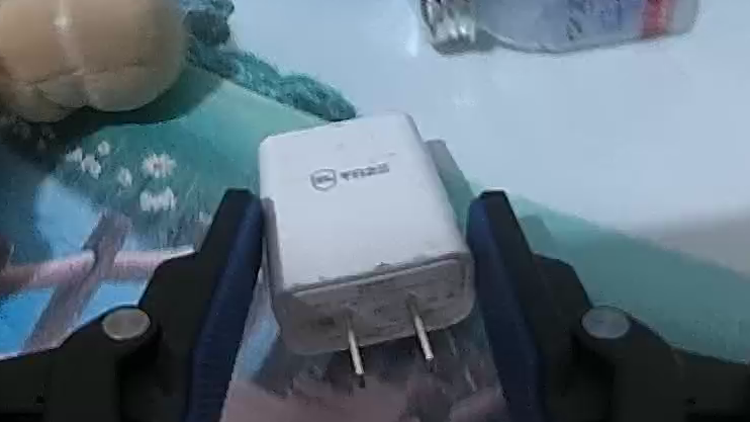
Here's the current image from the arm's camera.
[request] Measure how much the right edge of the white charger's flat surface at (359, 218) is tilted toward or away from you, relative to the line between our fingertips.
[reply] Toward by 7 degrees.
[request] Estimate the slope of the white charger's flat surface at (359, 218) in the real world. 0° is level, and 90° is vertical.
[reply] 11 degrees.
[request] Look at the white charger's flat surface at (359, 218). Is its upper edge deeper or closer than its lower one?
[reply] Deeper.
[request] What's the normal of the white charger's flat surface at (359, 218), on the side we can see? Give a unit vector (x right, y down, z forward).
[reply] (-0.11, -0.60, -0.79)
